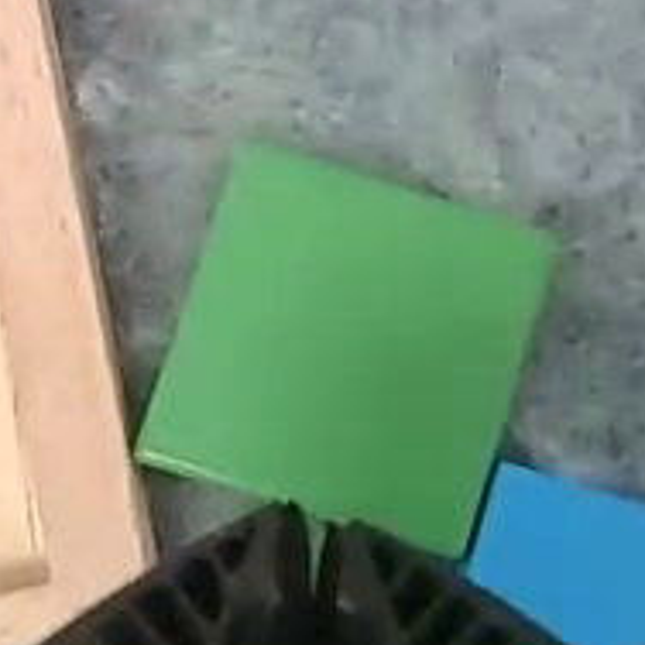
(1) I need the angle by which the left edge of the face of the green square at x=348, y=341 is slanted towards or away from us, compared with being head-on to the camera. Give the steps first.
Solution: Normal (right, down, forward): (-0.02, -0.15, -0.99)
Result: 0°.
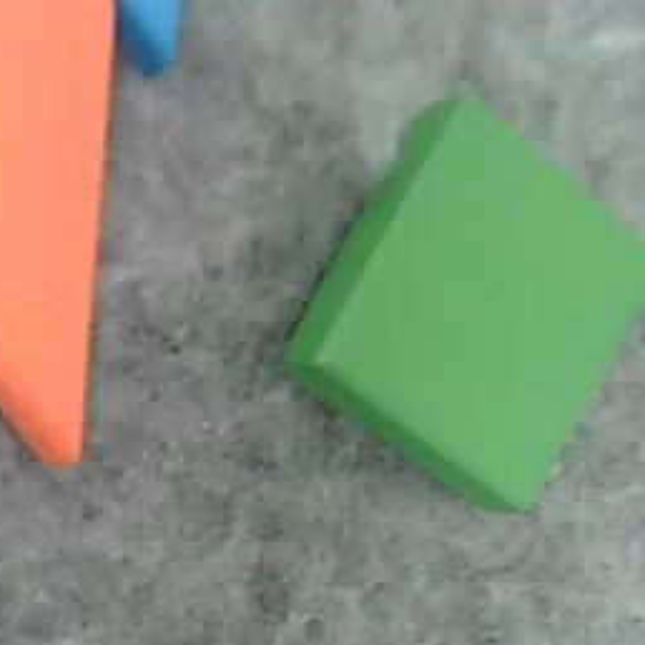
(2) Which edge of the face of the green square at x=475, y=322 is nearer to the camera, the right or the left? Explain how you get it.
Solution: Normal (right, down, forward): (0.54, -0.07, -0.84)
Result: Left.
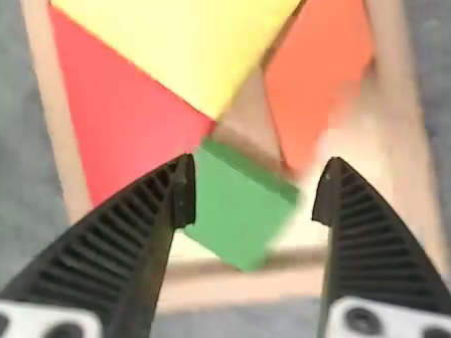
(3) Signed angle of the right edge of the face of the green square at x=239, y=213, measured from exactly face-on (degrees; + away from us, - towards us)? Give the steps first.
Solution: Normal (right, down, forward): (-0.23, 0.43, -0.87)
Result: -13
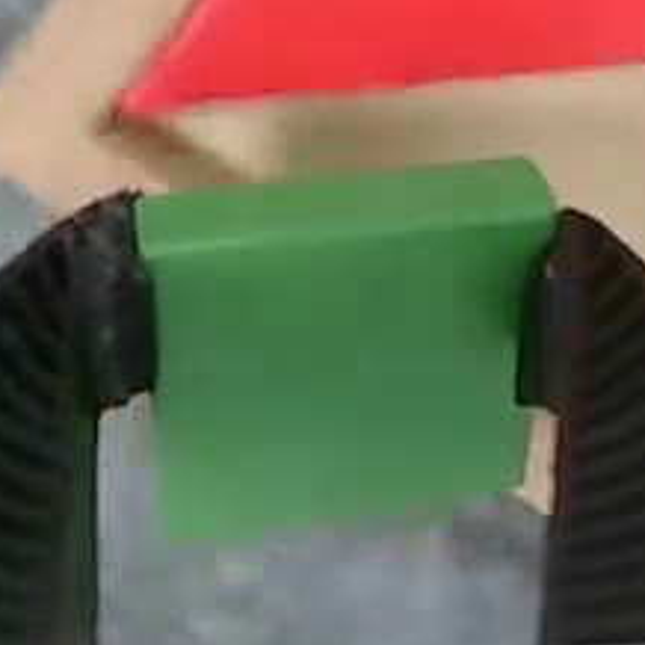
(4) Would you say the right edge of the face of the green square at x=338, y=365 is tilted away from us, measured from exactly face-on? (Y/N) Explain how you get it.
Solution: Normal (right, down, forward): (0.14, 0.66, -0.74)
Result: Y
